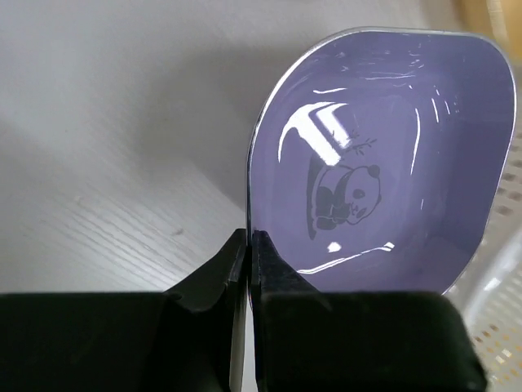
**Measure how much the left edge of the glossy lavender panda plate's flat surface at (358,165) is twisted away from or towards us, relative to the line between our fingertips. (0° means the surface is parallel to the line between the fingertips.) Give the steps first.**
Normal (right, down, forward): x=0.28, y=0.42, z=-0.87
Line between the fingertips: x=1.00, y=-0.01, z=-0.01
Result: 17 deg towards

